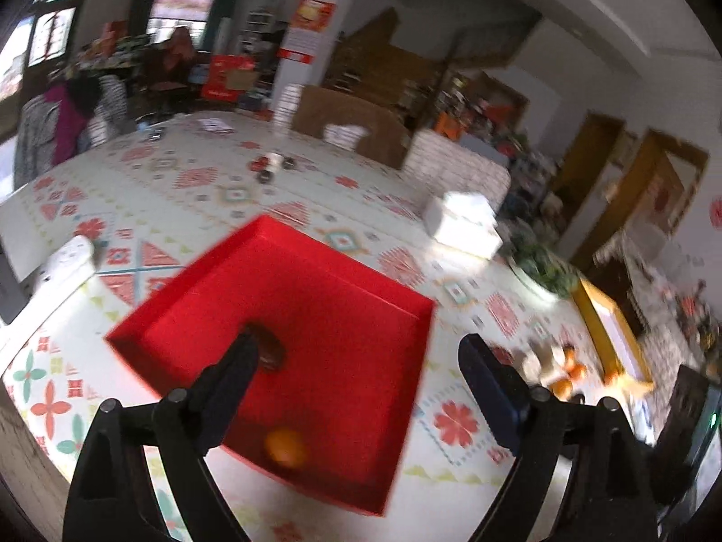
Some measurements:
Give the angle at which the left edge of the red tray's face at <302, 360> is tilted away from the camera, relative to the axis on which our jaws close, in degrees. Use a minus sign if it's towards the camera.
-19
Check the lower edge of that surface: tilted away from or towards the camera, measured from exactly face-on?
towards
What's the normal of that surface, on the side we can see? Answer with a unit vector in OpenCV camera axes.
x=0.34, y=-0.71, z=-0.62
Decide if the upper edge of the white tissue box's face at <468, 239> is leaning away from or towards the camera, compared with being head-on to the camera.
towards
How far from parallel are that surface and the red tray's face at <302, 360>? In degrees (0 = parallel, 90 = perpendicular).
87 degrees
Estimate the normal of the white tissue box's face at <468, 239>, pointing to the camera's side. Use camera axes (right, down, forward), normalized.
x=0.05, y=0.63, z=-0.78
